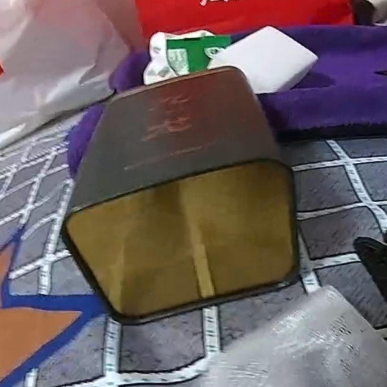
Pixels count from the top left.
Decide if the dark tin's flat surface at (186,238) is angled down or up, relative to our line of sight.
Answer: Down.
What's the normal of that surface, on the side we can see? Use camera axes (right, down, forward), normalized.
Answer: (0.05, 0.54, -0.84)
